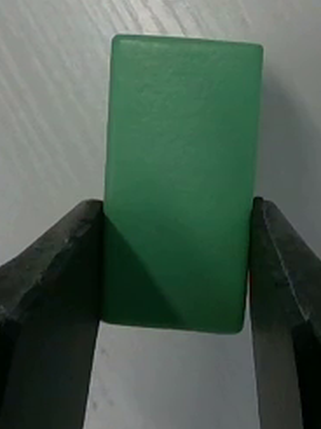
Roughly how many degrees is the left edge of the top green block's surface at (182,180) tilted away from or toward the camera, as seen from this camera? 3° away
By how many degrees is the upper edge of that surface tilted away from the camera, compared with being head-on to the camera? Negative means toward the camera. -8
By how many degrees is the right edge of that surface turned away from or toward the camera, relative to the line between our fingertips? 1° toward
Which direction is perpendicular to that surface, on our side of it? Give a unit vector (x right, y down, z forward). [-0.09, 0.19, -0.98]
